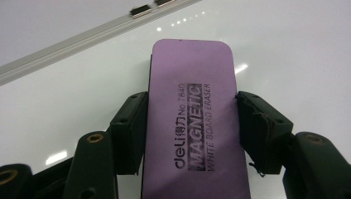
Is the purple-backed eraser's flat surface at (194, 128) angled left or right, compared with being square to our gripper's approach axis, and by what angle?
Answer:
Right by 3°.
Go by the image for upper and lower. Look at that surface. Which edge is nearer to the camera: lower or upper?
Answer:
Lower.
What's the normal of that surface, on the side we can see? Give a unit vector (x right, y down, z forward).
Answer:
(0.04, -0.39, -0.92)
